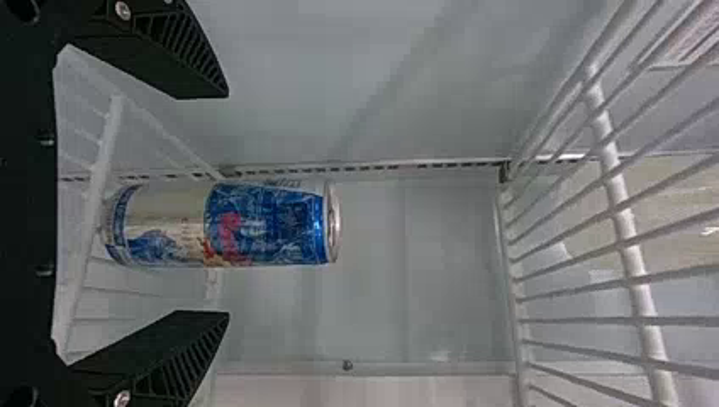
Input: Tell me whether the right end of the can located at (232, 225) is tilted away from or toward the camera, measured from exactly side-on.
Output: toward
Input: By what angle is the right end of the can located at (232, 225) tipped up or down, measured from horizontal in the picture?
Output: 1° up
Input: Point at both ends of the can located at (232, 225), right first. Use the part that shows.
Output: (339, 223) and (102, 227)
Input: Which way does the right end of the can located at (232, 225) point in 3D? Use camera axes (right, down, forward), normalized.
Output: x=1.00, y=-0.02, z=-0.07
